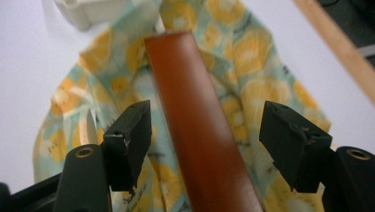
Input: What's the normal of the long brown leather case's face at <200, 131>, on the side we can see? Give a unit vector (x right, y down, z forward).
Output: (0.11, -0.38, -0.92)
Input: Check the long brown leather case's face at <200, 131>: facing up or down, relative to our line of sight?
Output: up
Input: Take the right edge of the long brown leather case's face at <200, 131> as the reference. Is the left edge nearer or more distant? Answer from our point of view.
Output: nearer
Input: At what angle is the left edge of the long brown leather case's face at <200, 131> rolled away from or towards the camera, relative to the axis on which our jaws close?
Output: towards the camera by 6 degrees
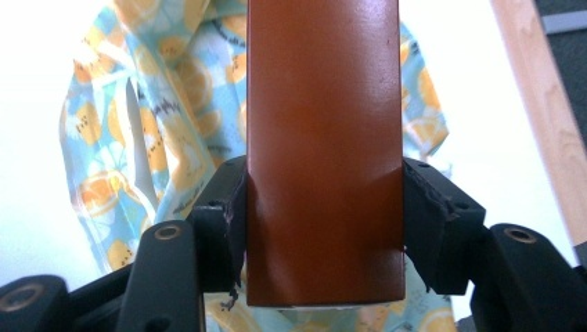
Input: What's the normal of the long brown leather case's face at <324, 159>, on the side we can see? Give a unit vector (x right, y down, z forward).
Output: (0.02, -0.08, -1.00)
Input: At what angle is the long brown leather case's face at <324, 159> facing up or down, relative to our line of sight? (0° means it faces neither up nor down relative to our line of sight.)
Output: up by 6 degrees
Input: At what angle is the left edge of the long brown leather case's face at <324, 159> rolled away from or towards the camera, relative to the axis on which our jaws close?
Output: towards the camera by 1 degree
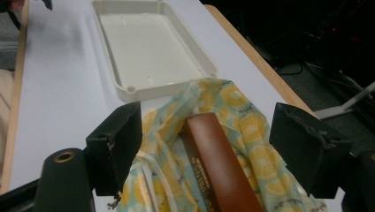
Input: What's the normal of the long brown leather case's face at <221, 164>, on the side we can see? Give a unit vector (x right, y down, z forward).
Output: (0.19, -0.60, -0.78)
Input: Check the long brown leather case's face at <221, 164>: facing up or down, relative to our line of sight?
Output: up
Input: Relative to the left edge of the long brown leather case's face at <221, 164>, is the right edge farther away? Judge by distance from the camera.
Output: yes
